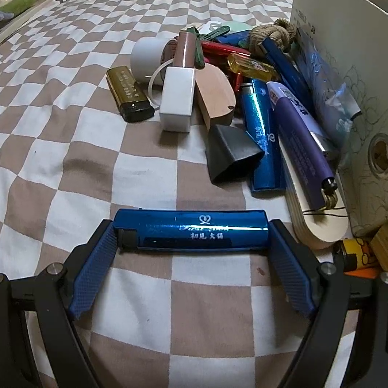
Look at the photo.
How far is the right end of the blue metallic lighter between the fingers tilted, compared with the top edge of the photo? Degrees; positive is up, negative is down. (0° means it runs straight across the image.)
-2
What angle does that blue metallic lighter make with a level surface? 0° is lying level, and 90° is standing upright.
2 degrees
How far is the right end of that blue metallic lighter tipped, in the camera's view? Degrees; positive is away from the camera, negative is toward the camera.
-1
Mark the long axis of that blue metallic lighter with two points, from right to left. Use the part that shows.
[268, 232] and [112, 226]
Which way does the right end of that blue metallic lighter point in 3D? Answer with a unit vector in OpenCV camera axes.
x=1.00, y=0.03, z=-0.01
